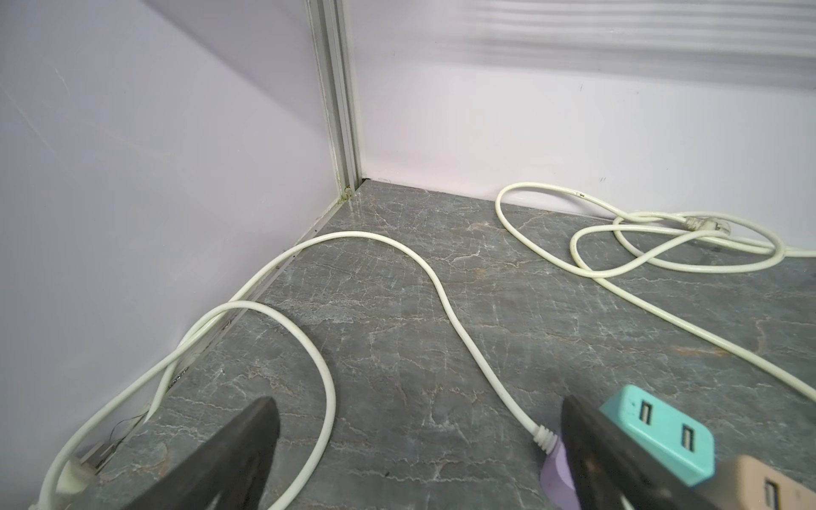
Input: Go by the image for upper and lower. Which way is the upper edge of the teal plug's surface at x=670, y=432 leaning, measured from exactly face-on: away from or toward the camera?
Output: away from the camera
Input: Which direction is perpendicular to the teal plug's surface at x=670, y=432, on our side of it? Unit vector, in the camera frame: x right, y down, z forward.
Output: [0.00, -0.72, -0.69]
